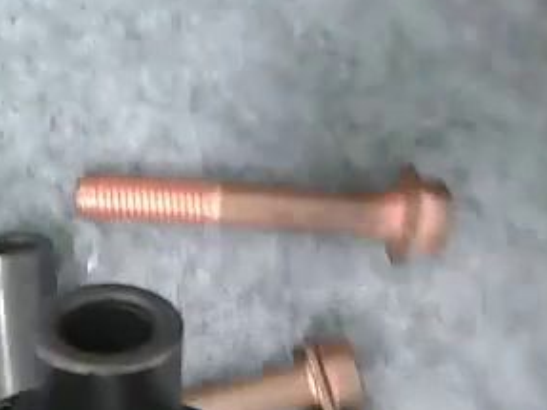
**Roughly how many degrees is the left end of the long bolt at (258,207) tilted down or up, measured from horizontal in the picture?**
up by 5°

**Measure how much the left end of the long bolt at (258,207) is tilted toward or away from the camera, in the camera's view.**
toward by 2°

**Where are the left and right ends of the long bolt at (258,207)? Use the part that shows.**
(76,192) and (449,223)

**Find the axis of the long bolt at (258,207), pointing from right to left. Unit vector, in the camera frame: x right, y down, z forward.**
(-0.99, -0.09, -0.05)

